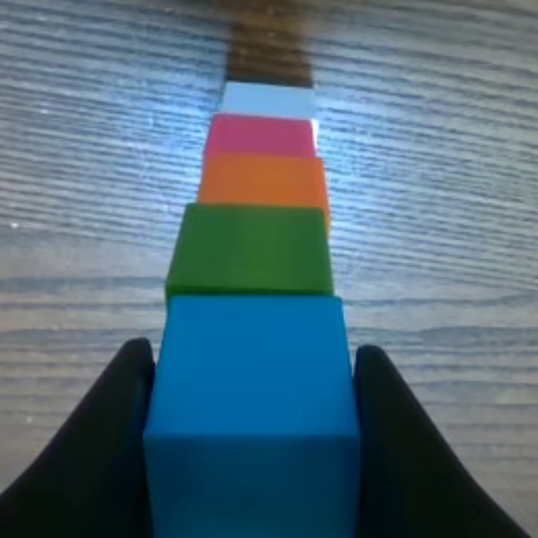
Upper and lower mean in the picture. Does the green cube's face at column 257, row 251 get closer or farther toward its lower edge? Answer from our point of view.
Closer

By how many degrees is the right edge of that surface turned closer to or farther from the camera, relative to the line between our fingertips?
Farther from the camera by 4 degrees

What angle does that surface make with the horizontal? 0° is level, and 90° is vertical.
81 degrees

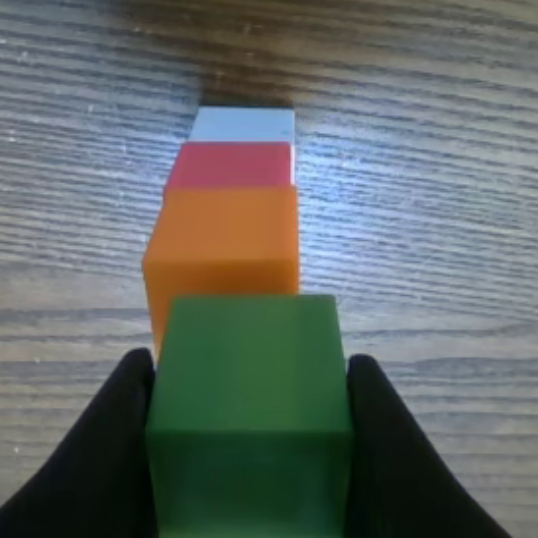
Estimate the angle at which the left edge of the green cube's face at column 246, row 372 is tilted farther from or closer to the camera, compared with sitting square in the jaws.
Farther from the camera by 2 degrees

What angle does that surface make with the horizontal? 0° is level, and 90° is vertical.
78 degrees

